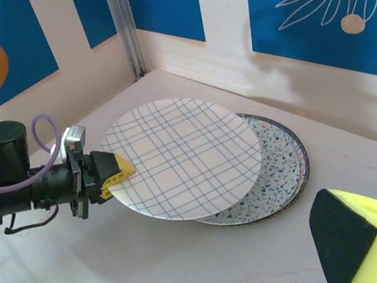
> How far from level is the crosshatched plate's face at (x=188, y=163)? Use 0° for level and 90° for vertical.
8 degrees.
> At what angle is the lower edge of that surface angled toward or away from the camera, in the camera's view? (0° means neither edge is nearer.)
41 degrees toward.
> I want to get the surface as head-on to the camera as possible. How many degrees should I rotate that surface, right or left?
Turn it 3 degrees right.
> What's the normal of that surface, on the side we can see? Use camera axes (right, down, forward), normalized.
[-0.04, -0.70, -0.71]
